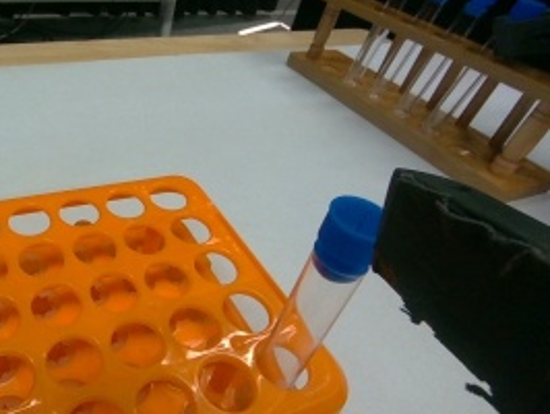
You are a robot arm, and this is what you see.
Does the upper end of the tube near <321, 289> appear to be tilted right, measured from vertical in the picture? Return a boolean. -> True
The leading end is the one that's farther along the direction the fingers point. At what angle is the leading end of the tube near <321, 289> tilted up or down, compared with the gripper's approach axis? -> 71 degrees down.
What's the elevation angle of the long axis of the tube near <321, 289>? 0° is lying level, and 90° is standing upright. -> 88 degrees.
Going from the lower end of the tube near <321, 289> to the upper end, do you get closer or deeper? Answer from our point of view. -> Closer.
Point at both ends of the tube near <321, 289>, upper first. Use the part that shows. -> <369, 200> and <273, 379>
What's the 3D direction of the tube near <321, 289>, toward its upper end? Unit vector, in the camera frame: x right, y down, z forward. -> [0.28, -0.75, -0.60]
